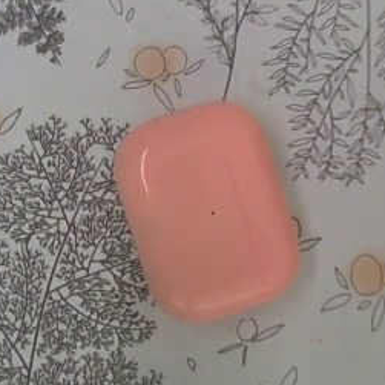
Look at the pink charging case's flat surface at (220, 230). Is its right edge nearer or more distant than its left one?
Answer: More distant
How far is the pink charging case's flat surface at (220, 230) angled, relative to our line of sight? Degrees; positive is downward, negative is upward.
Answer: 9
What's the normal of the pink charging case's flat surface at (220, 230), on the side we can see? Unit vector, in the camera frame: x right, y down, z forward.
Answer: (0.10, 0.09, -0.99)
